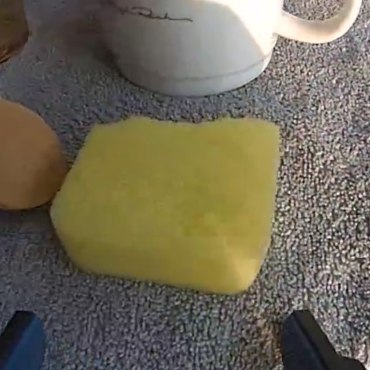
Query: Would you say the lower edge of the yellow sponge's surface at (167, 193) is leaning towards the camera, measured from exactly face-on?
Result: Yes
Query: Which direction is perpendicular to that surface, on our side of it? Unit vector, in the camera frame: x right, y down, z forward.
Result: x=-0.05, y=-0.59, z=-0.80
